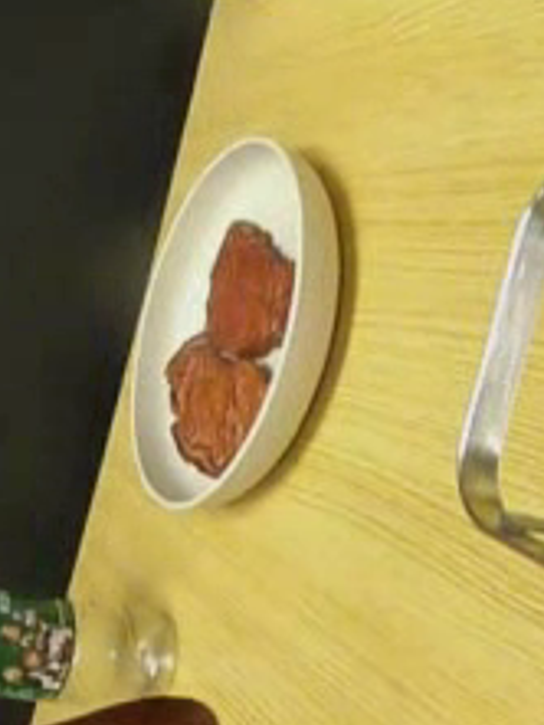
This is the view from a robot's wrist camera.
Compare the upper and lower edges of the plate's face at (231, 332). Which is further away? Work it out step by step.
Normal (right, down, forward): [-0.84, -0.19, -0.51]
Result: Upper.
